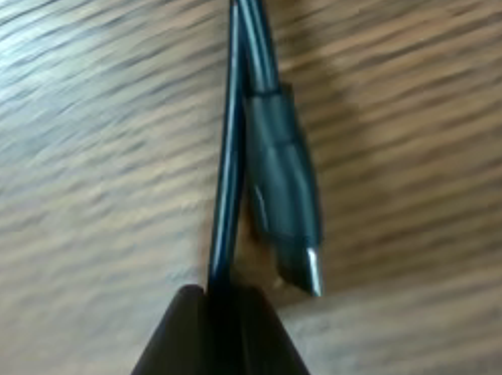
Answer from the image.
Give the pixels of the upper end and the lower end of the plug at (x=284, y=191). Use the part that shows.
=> (x=265, y=91) and (x=305, y=297)
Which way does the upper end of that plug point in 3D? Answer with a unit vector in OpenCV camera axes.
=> (-0.18, -0.87, -0.45)
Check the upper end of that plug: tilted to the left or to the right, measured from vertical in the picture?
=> Left.
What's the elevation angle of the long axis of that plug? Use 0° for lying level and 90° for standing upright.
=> 2°.
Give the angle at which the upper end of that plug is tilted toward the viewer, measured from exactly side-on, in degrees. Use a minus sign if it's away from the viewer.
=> 28
